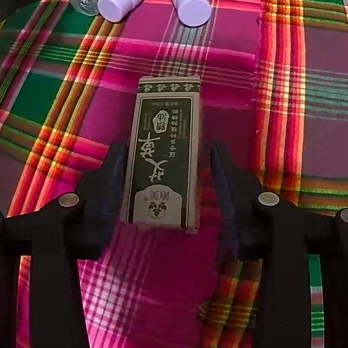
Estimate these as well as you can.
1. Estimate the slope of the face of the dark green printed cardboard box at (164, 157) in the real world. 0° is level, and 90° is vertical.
3 degrees
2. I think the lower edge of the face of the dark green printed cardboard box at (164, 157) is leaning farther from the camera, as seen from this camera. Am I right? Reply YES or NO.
NO
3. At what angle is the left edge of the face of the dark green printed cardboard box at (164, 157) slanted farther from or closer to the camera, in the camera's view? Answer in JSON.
{"direction": "farther", "degrees": 13}
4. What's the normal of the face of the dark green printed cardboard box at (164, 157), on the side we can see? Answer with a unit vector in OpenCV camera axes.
x=-0.19, y=-0.25, z=-0.95
